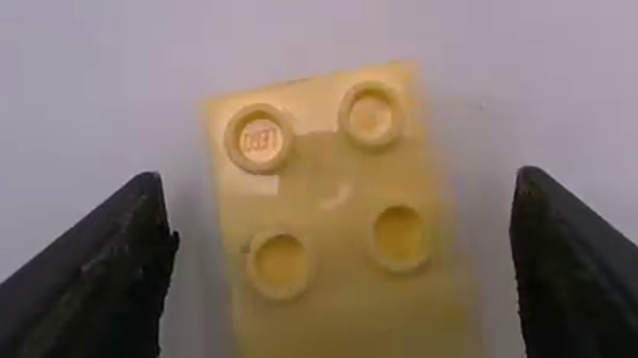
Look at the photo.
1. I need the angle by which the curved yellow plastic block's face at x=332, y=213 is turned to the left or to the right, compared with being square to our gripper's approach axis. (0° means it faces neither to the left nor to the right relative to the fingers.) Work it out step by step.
Normal (right, down, forward): x=0.07, y=0.00, z=-1.00
Fingers: x=0.03, y=-0.69, z=0.72
Result: right by 9°
